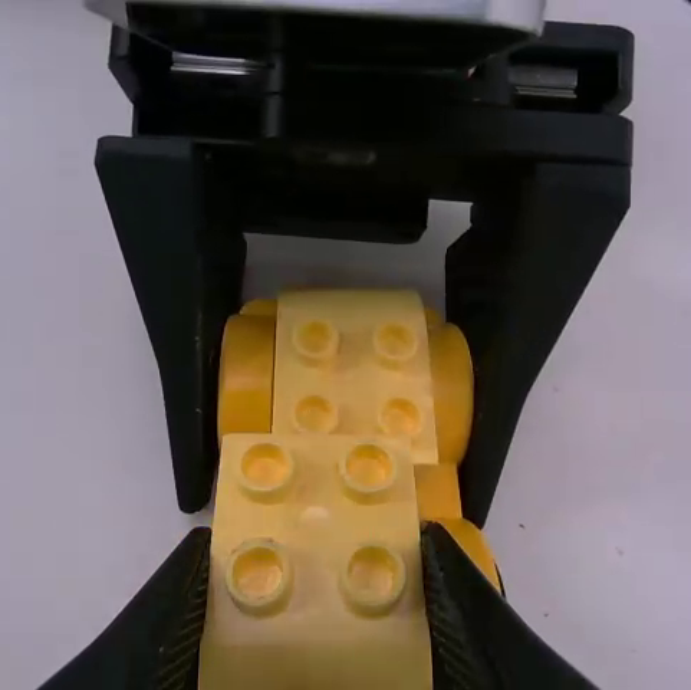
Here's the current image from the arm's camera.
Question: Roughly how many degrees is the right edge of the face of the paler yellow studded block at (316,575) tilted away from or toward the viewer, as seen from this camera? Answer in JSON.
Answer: {"direction": "away", "degrees": 4}

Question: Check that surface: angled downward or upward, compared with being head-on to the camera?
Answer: Up

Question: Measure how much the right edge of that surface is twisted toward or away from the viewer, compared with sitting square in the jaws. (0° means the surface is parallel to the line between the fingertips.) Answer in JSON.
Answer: {"direction": "away", "degrees": 4}

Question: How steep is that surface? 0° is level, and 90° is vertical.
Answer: 5 degrees

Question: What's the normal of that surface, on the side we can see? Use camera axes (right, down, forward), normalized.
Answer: [0.10, -0.58, -0.81]

